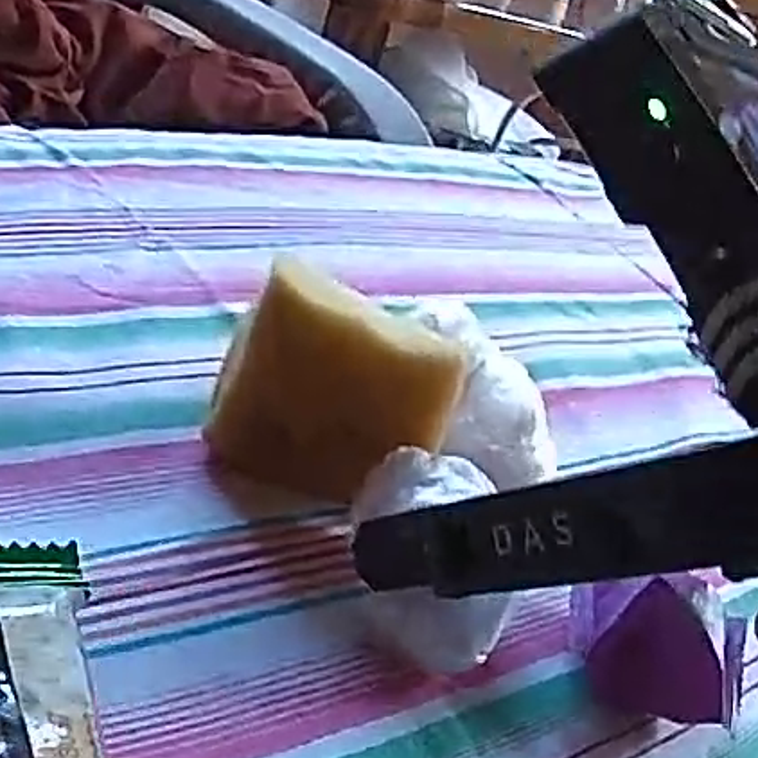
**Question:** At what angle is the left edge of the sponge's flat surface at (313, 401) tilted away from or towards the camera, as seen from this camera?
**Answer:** away by 6°

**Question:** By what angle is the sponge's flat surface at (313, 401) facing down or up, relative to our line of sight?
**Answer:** down by 27°

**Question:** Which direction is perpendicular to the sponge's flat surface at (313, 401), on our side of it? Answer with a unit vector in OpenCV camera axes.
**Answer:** x=-0.05, y=0.43, z=-0.90

